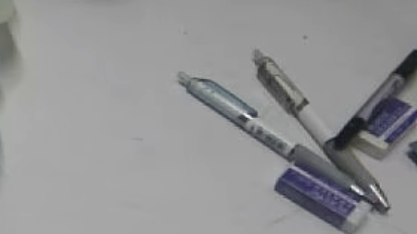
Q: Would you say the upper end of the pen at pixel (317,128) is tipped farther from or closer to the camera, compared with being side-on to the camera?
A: farther from the camera
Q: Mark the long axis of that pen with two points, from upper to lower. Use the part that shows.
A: (251,54) and (388,209)
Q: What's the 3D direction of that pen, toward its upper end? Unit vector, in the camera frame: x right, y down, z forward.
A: [-0.47, -0.68, 0.56]
